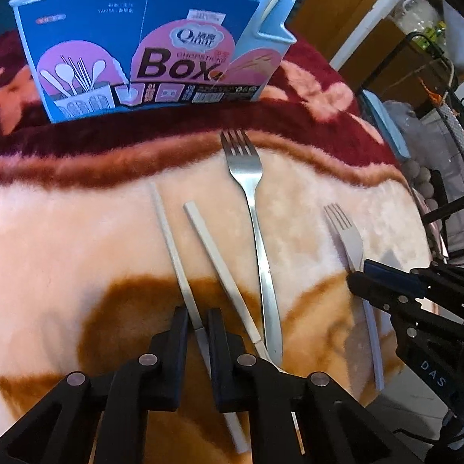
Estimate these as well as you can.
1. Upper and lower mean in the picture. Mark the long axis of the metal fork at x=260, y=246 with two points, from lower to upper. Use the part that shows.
x=274, y=365 and x=235, y=128
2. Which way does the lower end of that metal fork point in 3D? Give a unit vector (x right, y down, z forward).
[0.15, 0.96, -0.23]
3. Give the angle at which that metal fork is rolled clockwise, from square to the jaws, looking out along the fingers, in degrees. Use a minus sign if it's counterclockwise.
-8
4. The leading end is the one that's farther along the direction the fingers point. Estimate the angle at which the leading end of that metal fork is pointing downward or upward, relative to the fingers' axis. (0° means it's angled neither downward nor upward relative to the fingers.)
Up by 65°
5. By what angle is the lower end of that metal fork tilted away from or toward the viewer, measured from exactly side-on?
Toward by 12°
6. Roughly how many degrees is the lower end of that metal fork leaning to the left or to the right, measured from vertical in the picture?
Right by 9°
